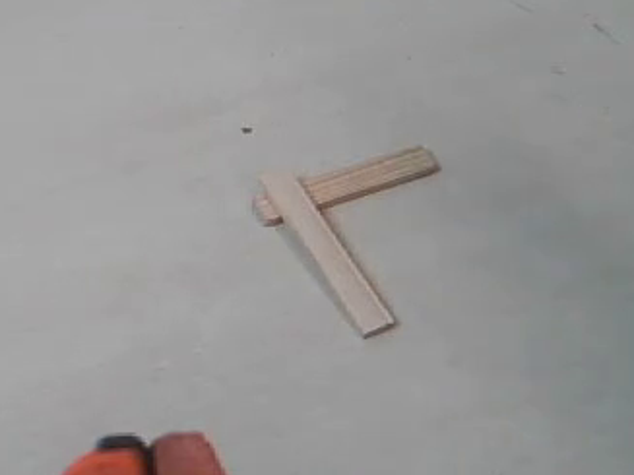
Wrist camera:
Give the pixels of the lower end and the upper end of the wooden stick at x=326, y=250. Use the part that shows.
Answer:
x=382, y=332 and x=271, y=170
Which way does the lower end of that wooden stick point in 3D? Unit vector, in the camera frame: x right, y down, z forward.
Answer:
(0.50, 0.74, -0.45)
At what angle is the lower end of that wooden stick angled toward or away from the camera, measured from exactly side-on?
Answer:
26° toward
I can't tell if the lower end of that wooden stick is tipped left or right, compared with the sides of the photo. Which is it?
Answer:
right
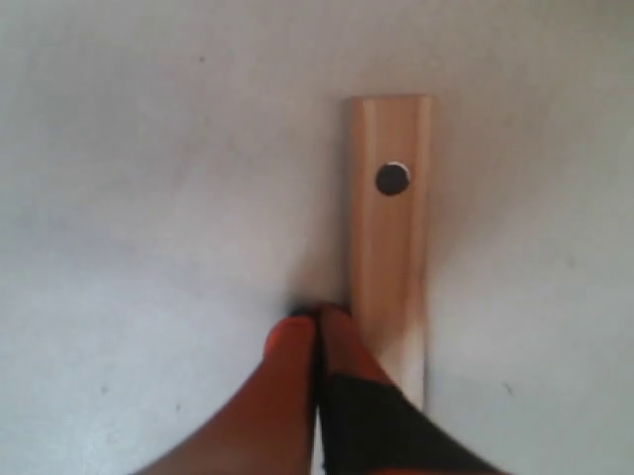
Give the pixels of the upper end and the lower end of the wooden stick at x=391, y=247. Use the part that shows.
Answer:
x=389, y=96 and x=394, y=406
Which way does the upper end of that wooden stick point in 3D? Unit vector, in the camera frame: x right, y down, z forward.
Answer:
(-0.06, -0.94, -0.35)
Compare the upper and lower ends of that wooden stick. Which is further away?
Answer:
lower
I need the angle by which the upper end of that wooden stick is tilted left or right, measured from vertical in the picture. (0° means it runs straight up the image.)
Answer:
1° left
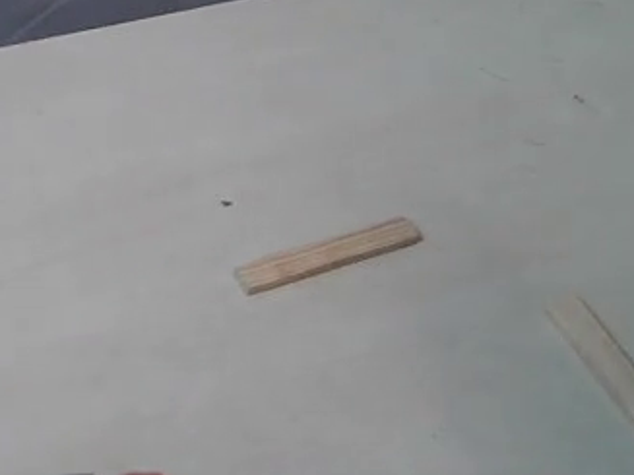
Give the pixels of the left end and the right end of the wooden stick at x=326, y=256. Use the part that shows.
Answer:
x=238, y=283 and x=419, y=227
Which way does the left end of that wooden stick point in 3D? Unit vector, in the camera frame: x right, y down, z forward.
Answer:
(-0.85, 0.26, -0.46)
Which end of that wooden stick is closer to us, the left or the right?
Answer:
left
